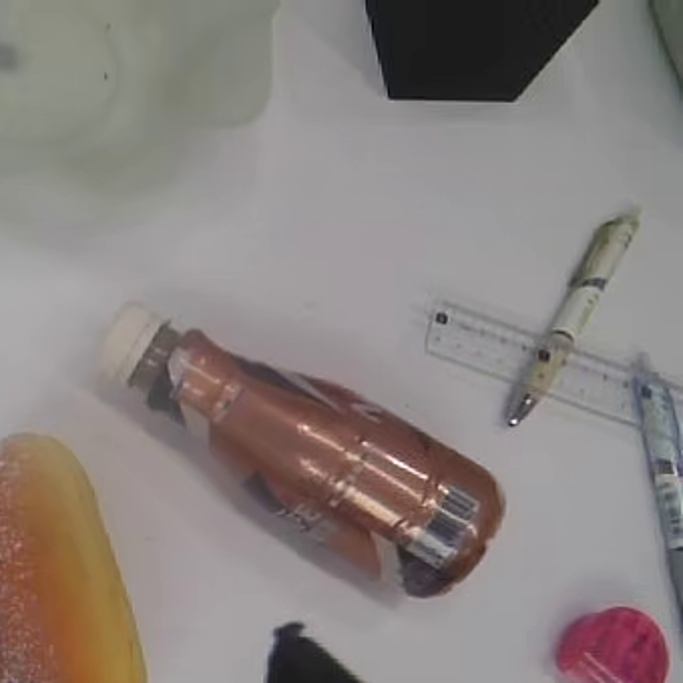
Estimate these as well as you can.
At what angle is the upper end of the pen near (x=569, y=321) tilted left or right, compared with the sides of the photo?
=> 28° right
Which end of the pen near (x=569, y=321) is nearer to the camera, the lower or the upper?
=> The lower end
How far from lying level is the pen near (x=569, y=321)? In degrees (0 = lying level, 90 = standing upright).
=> 2°
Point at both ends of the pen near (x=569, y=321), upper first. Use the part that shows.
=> (x=629, y=207) and (x=513, y=428)
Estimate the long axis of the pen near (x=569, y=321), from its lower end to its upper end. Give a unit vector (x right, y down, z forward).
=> (0.41, -0.69, 0.60)
